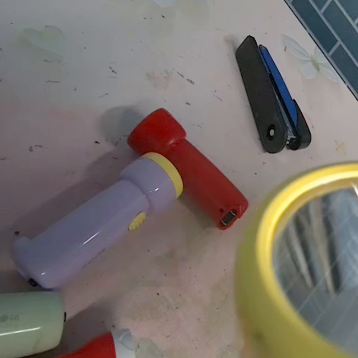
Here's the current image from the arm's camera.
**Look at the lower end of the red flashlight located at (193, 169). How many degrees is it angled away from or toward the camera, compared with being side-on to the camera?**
2° toward

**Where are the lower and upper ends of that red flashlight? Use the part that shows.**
(237, 219) and (146, 116)

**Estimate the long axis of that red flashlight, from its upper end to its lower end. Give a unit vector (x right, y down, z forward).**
[0.67, 0.74, -0.05]

